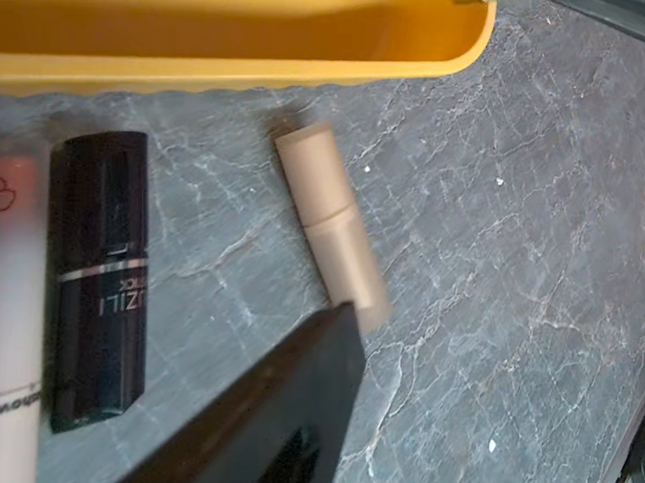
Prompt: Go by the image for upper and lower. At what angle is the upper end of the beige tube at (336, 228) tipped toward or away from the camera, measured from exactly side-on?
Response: 9° toward the camera

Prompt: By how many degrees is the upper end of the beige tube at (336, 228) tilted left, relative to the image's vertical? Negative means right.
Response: 19

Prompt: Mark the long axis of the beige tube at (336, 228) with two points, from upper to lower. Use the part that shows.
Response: (302, 128) and (372, 333)

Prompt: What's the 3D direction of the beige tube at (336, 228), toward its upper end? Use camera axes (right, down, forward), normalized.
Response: (-0.38, -0.91, -0.16)

